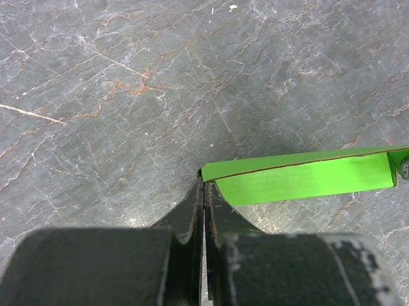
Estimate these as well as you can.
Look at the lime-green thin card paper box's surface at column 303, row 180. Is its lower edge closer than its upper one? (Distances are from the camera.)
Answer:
no
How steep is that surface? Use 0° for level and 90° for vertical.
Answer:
31 degrees
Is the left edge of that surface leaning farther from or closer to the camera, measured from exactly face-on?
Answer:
closer
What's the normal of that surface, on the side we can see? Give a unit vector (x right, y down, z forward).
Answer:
(0.09, 0.34, -0.93)
